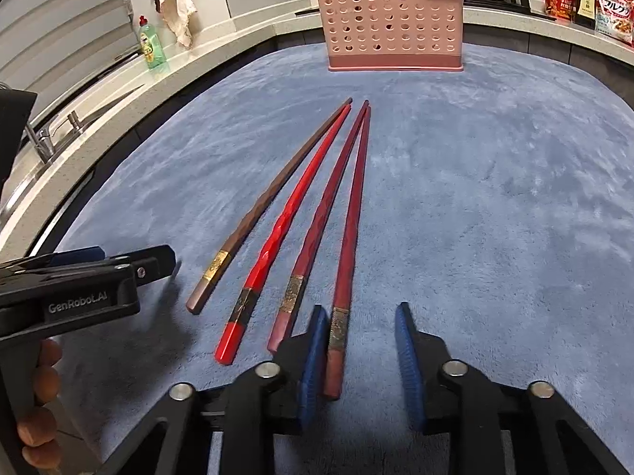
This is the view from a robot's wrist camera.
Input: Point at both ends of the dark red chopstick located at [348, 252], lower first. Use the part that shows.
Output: [329, 399] and [368, 106]
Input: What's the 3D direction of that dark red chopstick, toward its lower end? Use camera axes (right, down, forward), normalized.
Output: [-0.17, 0.76, -0.62]
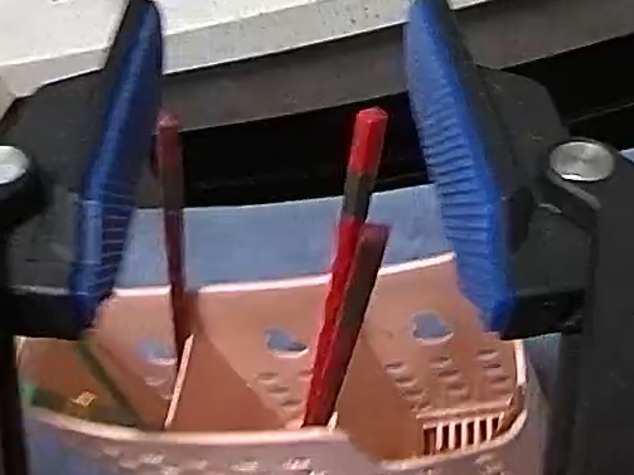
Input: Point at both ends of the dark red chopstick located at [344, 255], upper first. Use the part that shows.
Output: [374, 106] and [309, 401]
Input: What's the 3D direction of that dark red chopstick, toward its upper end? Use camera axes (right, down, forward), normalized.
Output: [0.13, -0.75, -0.64]
